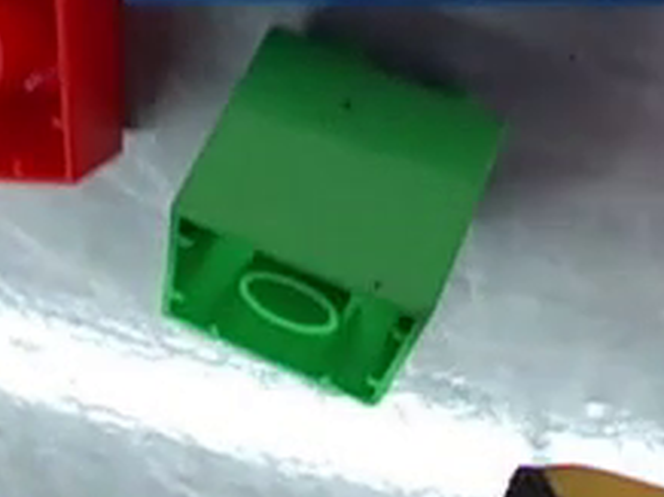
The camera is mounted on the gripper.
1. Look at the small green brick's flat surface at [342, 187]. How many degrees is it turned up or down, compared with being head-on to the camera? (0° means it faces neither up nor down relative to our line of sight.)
Up by 26°
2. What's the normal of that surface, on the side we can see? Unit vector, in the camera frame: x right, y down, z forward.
x=0.16, y=-0.38, z=-0.91
